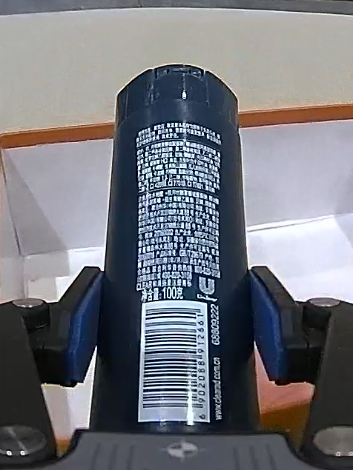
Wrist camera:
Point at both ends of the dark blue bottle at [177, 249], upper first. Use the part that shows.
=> [178, 65] and [177, 432]
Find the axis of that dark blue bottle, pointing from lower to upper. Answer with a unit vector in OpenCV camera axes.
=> [0.00, -0.88, 0.47]
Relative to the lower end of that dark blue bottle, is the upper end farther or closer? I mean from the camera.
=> farther
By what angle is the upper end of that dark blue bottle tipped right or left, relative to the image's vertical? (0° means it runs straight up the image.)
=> 0°
